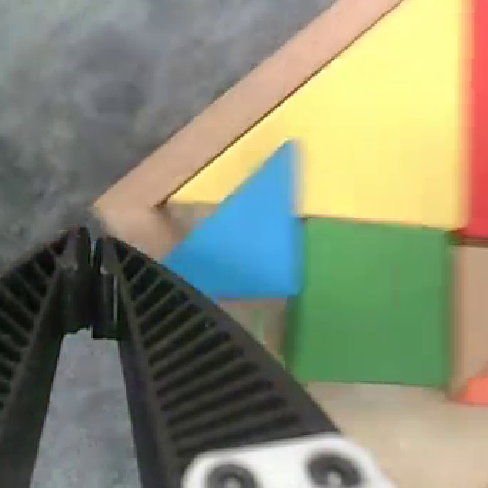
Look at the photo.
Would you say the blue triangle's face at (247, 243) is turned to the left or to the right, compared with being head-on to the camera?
Right
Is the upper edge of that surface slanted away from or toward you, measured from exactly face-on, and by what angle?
1 degree toward
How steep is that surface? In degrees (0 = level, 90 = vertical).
2 degrees
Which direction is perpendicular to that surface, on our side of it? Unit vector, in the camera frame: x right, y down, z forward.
x=0.23, y=0.03, z=-0.97
